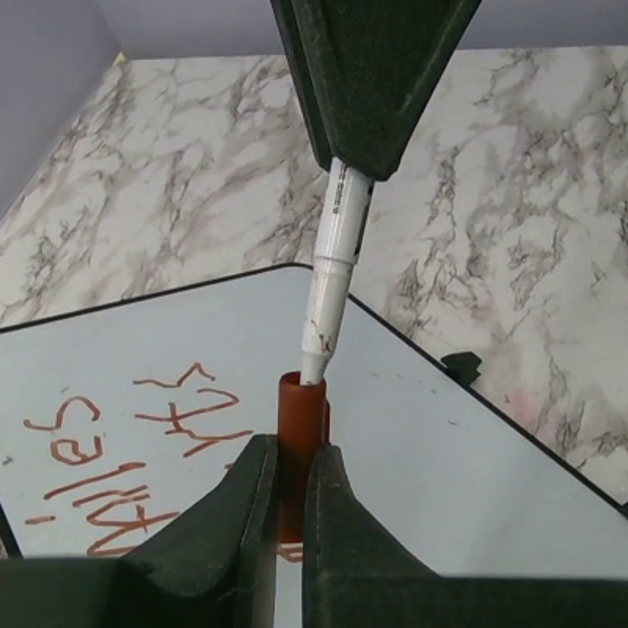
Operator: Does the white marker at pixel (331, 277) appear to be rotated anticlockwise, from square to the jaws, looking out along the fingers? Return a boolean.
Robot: False
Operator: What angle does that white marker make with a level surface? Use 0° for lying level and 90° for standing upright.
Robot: 40 deg
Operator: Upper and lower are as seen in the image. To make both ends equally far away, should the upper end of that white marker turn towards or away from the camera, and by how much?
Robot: Turn it 6 deg away from the camera
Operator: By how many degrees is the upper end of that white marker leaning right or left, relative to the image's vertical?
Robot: 11 deg right
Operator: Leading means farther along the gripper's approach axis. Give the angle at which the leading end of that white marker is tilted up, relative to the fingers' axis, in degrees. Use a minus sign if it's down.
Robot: 56
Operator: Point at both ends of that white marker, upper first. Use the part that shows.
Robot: (354, 162) and (309, 385)
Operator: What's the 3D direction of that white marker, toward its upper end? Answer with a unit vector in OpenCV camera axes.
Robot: x=0.19, y=-0.97, z=-0.16
